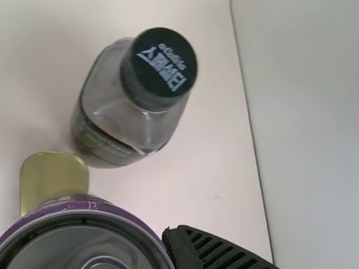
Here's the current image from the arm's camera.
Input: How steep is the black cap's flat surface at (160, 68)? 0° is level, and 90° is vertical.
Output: 2 degrees
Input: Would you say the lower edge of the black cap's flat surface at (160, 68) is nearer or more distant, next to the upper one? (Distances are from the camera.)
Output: nearer
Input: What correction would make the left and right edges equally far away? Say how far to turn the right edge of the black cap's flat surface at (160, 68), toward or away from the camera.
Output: turn it 21 degrees toward the camera
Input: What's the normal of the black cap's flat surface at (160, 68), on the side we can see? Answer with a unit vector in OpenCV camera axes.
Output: (0.39, -0.21, -0.90)
